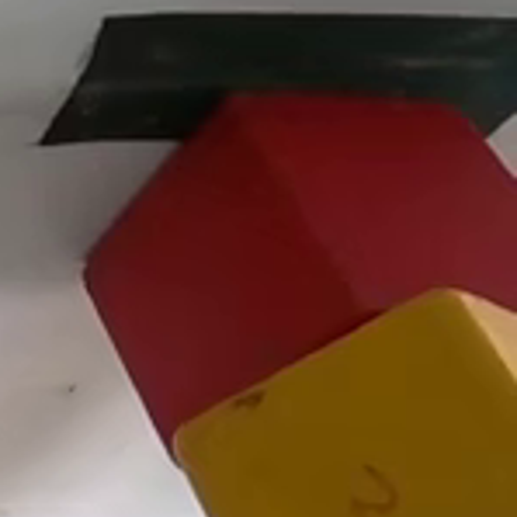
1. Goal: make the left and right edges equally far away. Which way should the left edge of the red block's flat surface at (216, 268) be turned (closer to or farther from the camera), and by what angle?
Turn it 50 degrees closer to the camera.
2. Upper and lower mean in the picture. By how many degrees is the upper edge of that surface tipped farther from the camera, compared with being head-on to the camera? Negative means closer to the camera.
6
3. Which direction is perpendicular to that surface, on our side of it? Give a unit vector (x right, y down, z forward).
[-0.75, -0.07, -0.65]
